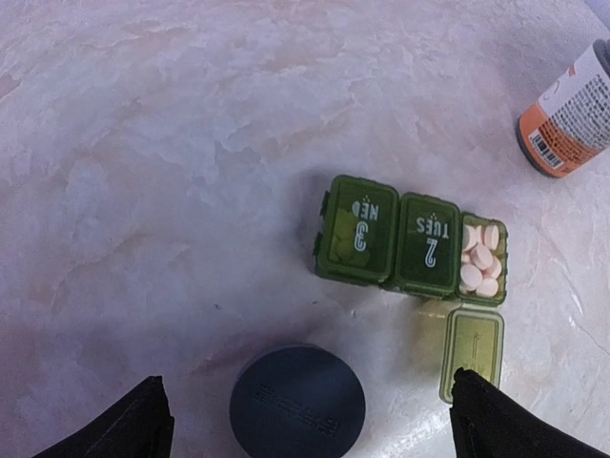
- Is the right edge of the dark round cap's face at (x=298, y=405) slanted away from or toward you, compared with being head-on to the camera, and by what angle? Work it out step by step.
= Normal (right, down, forward): x=0.12, y=-0.32, z=-0.94
Result: 6° away.
